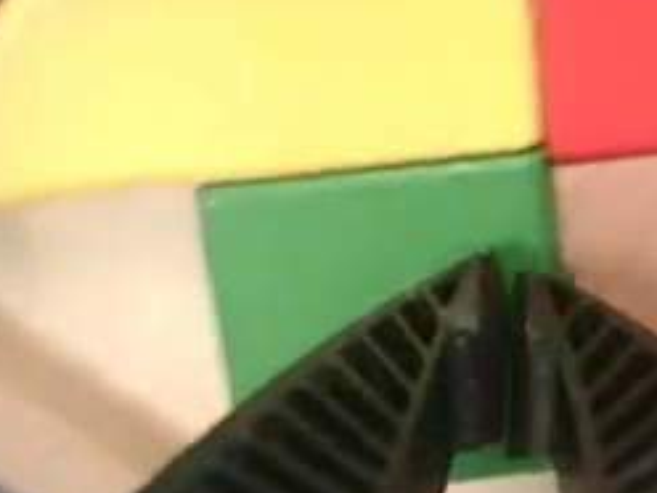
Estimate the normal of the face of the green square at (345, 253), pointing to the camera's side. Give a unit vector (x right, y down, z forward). [-0.17, 0.39, -0.91]
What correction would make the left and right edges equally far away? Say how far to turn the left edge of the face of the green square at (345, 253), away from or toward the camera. turn it toward the camera by 10°
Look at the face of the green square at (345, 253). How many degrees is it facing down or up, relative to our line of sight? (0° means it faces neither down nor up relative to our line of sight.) down by 23°
